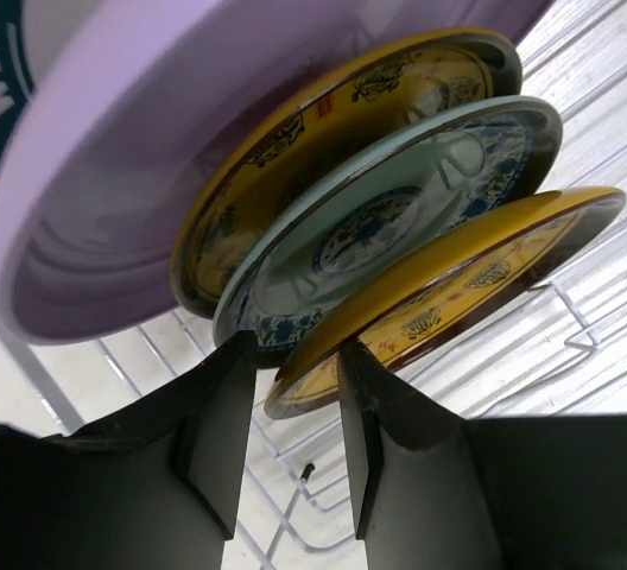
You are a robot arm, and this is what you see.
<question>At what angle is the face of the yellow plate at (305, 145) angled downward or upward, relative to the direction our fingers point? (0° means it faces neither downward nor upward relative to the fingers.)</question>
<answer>16° downward.</answer>
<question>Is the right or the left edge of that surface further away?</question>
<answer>The right edge.</answer>
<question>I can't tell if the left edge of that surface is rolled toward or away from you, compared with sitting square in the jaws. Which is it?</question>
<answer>Toward me.</answer>
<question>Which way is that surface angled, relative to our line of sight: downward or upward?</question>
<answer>Downward.</answer>
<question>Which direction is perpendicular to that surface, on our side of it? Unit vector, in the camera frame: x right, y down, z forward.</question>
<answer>(0.53, 0.78, -0.35)</answer>
